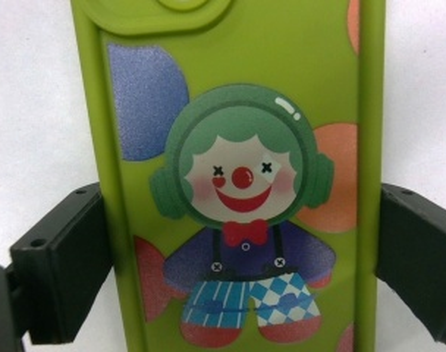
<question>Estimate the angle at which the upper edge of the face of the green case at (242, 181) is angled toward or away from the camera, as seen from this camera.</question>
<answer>Toward by 12°</answer>
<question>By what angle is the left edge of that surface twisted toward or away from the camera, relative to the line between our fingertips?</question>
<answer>0°</answer>
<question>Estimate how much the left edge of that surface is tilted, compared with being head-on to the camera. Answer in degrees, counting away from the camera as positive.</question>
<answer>-6</answer>
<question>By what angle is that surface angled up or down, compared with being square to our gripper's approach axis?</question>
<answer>Up by 6°</answer>
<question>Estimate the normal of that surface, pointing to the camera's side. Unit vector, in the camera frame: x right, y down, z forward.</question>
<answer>[0.04, 0.20, -0.98]</answer>
